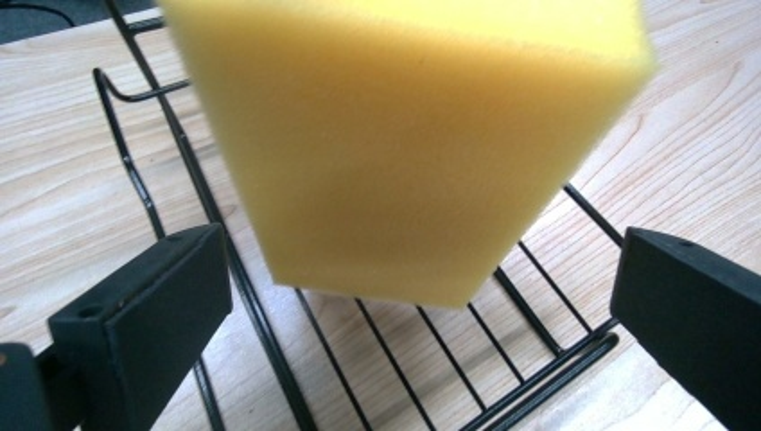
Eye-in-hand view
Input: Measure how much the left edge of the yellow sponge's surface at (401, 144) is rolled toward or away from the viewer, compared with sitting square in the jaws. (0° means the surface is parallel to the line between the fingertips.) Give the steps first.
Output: Normal (right, down, forward): [-0.12, 0.84, -0.52]
Line between the fingertips: [1.00, 0.00, 0.00]
Result: 7° away from the viewer
